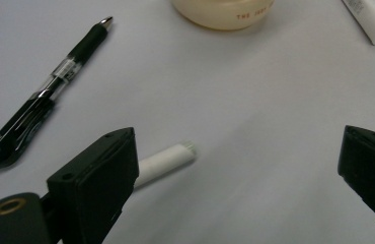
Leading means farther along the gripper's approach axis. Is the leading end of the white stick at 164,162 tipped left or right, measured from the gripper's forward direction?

right

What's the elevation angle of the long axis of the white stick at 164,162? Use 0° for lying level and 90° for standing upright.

0 deg

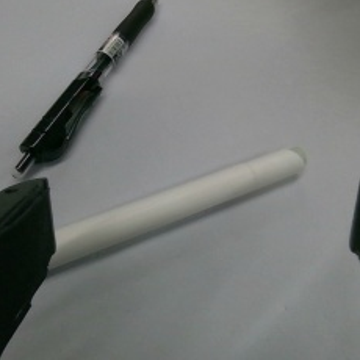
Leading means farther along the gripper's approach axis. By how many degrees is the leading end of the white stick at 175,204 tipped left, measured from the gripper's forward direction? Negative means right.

-67

